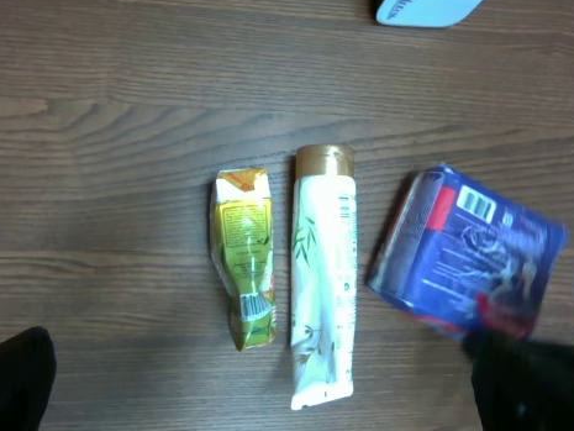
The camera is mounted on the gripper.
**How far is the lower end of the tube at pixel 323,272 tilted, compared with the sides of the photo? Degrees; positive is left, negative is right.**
1

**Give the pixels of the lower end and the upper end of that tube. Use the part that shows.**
321,412 and 324,145

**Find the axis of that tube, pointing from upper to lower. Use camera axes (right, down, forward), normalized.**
[-0.01, 1.00, -0.04]

